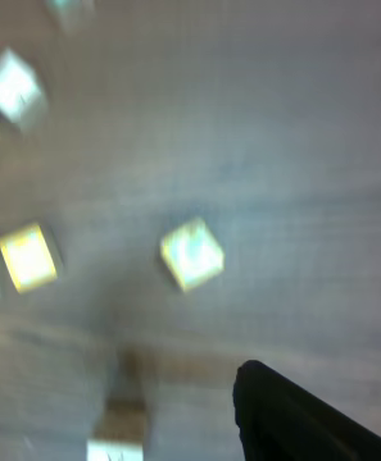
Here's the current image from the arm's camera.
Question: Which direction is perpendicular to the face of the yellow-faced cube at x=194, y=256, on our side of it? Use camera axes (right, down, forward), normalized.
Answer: (0.08, -0.10, -0.99)

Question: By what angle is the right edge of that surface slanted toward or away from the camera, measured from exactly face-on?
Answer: 5° away

